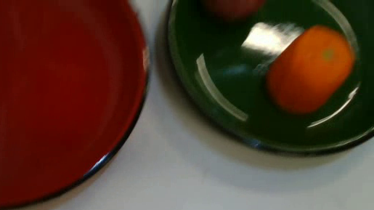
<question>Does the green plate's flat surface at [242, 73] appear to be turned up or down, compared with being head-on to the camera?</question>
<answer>Up.</answer>
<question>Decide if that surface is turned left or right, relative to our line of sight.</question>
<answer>Right.</answer>
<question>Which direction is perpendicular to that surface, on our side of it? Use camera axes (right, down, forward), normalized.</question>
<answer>(0.15, -0.43, -0.89)</answer>
